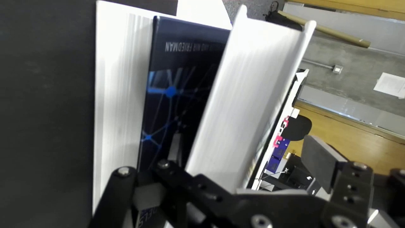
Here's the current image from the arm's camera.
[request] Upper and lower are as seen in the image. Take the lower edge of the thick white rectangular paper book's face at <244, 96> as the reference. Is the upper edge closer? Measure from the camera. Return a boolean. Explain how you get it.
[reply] Normal (right, down, forward): [-0.06, 0.28, -0.96]
Result: True
